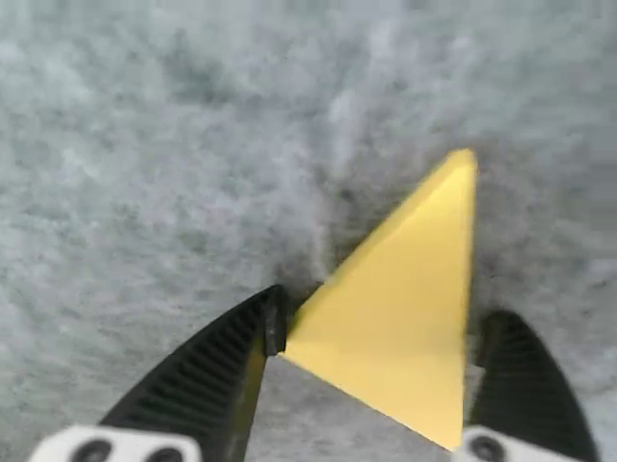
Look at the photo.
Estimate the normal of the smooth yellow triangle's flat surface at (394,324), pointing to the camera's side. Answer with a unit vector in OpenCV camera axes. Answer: [-0.15, 0.43, -0.89]
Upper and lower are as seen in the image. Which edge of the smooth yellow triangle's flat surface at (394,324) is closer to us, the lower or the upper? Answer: Upper
